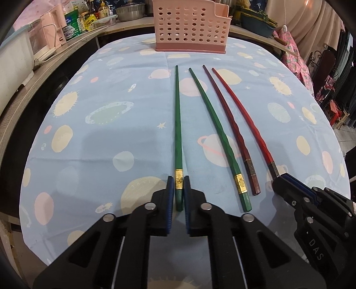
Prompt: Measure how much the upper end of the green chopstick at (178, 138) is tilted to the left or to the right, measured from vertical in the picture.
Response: 1 deg left

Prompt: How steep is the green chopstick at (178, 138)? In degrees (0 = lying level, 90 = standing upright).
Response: 0 deg

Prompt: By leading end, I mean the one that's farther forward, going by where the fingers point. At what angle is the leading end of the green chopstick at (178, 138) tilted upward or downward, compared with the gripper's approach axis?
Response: 44 deg up

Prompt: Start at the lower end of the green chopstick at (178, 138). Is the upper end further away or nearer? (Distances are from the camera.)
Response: Further away

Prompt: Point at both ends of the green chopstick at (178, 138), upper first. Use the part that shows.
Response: (176, 65) and (179, 211)

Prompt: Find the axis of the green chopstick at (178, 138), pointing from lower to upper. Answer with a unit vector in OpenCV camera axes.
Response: x=-0.02, y=-0.86, z=0.50

